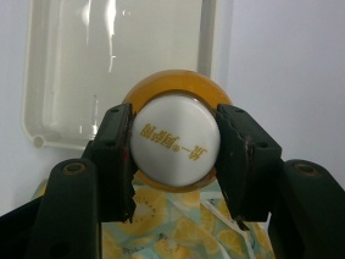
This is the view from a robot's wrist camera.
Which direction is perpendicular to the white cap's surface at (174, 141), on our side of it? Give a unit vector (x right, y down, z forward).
[-0.01, 0.16, -0.99]
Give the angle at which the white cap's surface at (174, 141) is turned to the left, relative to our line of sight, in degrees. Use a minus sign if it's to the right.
0
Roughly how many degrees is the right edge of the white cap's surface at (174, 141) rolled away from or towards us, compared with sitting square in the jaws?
Towards by 5 degrees
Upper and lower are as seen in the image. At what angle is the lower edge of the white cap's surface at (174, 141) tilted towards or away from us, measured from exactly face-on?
Away by 12 degrees
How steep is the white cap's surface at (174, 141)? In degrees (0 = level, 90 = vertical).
6 degrees
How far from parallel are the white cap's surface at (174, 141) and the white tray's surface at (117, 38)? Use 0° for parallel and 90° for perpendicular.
6 degrees
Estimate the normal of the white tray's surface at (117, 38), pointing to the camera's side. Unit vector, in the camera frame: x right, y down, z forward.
[-0.05, 0.06, -1.00]
